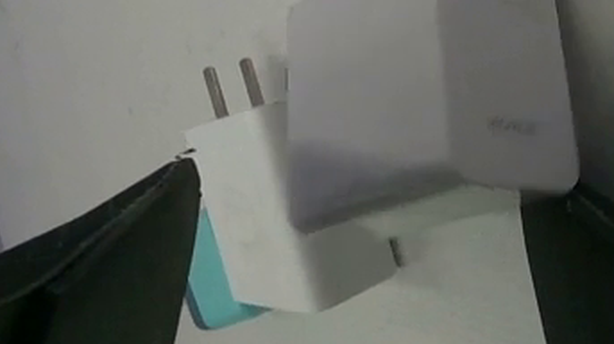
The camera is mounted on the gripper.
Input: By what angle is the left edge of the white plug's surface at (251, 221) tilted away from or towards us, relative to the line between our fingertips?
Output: away by 49°
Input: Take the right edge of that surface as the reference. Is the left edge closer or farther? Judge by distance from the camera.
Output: farther
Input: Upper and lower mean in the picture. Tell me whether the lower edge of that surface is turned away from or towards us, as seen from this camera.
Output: away
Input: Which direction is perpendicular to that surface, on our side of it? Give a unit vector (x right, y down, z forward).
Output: x=-0.81, y=0.29, z=-0.52
